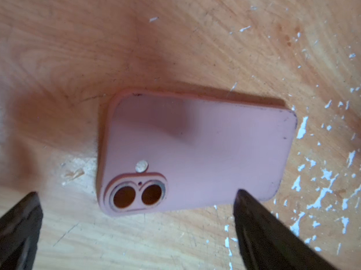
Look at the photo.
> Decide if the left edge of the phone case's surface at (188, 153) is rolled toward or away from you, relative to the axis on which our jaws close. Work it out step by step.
Normal (right, down, forward): x=0.50, y=0.38, z=-0.78
Line between the fingertips: x=0.97, y=-0.03, z=0.24
Result: toward
